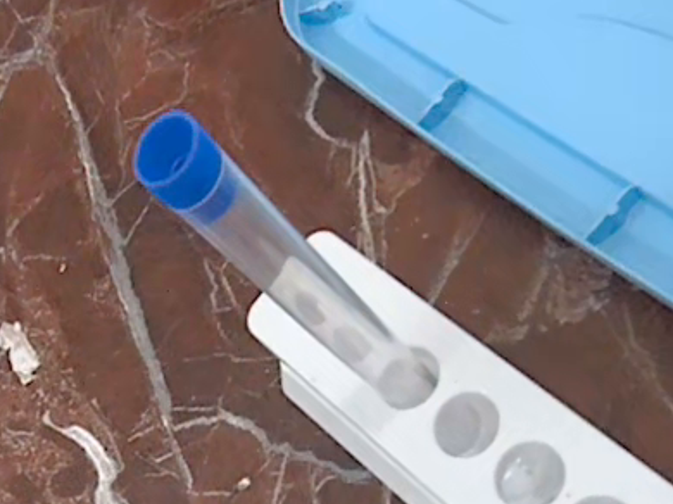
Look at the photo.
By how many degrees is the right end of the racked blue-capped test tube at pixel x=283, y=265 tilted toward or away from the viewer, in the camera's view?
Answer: 55° away from the viewer
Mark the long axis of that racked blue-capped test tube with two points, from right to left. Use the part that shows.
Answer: x=423, y=398 and x=143, y=132
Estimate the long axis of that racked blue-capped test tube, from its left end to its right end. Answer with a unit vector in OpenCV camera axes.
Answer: (0.42, 0.41, 0.81)
